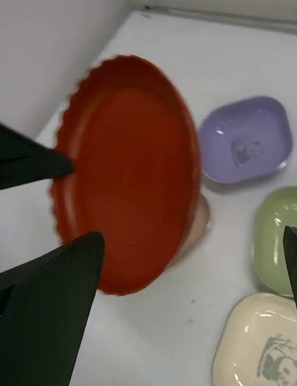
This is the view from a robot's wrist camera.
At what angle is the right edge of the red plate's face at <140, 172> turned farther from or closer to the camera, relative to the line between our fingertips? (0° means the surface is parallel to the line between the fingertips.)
38 degrees closer to the camera
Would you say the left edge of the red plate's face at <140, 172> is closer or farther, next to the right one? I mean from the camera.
farther
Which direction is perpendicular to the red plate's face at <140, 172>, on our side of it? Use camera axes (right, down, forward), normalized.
[-0.74, -0.03, -0.67]
